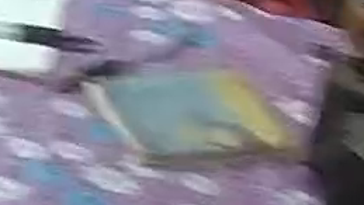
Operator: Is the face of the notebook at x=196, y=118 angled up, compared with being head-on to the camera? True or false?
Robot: True.
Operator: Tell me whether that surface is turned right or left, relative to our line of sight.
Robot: Right.
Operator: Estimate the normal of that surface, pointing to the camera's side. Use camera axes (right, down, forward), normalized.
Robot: [0.19, -0.85, -0.50]
